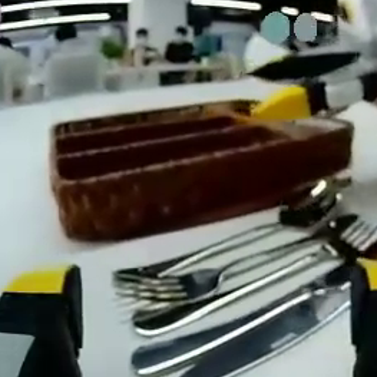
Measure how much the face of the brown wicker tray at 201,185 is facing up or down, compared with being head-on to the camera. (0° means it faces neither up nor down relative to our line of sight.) 17 degrees down.
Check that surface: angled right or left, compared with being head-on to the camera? Right.
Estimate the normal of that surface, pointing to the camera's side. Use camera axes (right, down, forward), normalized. (0.42, 0.27, -0.87)
